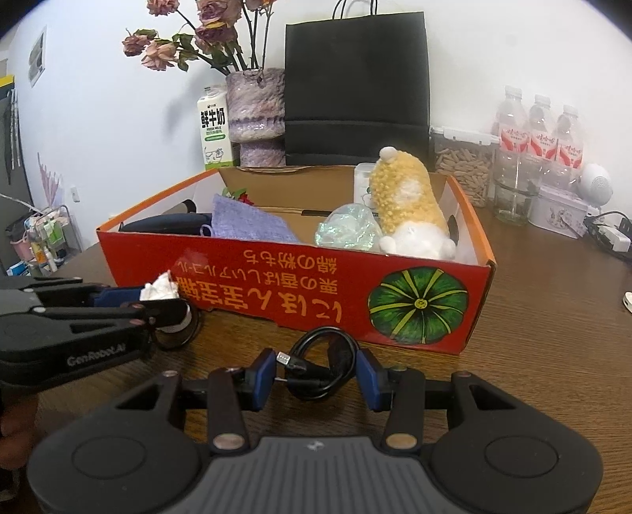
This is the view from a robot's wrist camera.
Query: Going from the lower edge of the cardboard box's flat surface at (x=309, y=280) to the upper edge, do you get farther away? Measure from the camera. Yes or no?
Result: No
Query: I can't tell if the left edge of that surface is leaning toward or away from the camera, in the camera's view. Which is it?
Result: Away
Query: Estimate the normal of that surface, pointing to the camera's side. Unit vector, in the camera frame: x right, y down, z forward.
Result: [-0.29, 0.51, -0.81]
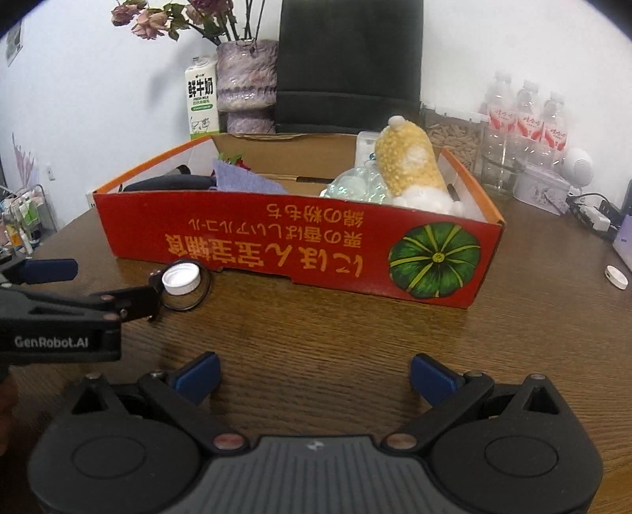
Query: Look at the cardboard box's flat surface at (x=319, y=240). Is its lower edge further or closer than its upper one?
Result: Further
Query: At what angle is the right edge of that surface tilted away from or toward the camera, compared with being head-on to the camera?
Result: Toward by 14 degrees
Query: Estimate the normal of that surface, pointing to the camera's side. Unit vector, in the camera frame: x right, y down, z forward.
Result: [-0.21, 0.58, -0.78]
